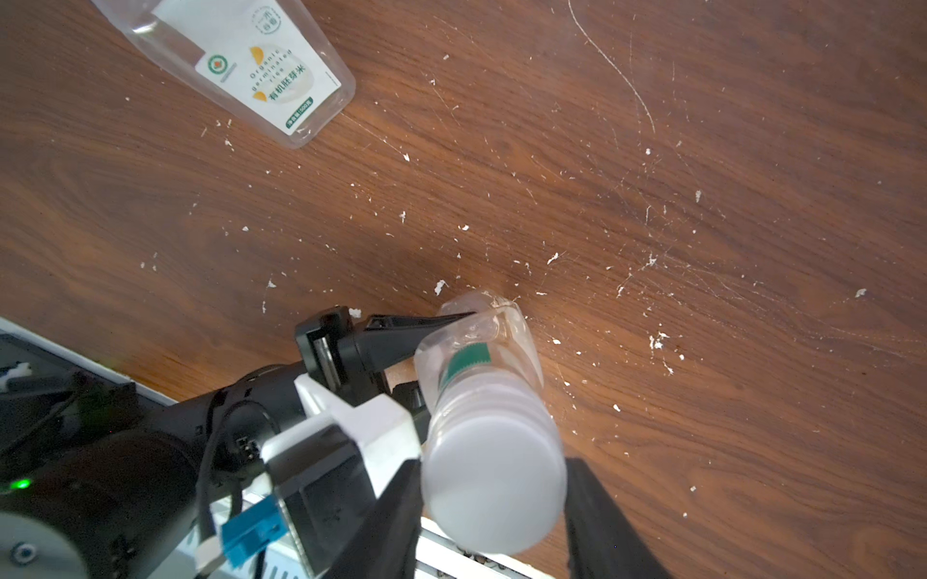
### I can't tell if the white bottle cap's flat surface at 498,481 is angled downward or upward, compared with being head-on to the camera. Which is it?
Down

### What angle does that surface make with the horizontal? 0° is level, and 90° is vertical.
5°

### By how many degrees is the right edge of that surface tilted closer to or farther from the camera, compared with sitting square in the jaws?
Closer by 1°

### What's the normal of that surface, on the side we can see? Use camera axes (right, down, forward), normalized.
(-0.07, 0.10, -0.99)

